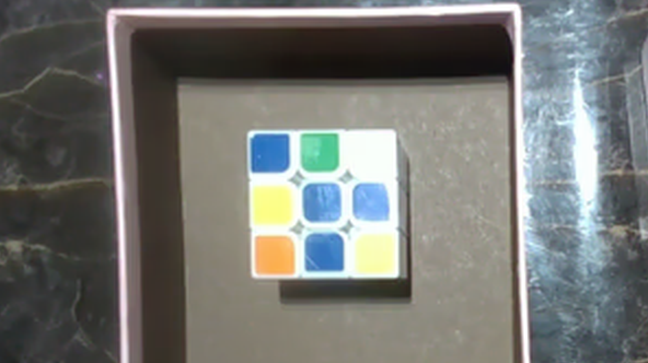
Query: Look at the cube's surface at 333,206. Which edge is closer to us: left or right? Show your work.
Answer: Normal (right, down, forward): x=-0.16, y=-0.12, z=-0.98
Result: The right edge.
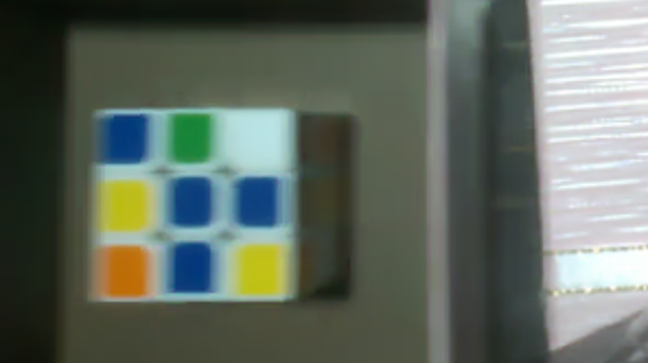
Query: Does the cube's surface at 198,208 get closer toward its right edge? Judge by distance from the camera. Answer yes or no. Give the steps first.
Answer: Normal (right, down, forward): x=-0.33, y=0.04, z=-0.94
Result: Yes.
